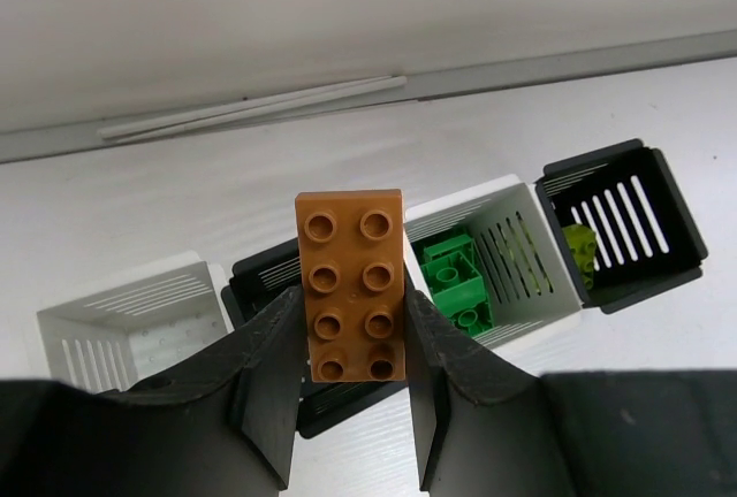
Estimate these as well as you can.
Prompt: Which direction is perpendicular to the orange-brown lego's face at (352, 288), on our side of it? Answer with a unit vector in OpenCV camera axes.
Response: (0.01, 0.28, -0.96)

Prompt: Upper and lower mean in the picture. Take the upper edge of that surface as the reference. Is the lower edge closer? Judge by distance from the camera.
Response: nope

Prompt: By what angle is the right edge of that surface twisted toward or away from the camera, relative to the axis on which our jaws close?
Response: 1 degree away

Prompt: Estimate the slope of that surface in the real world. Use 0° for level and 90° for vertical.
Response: 30 degrees

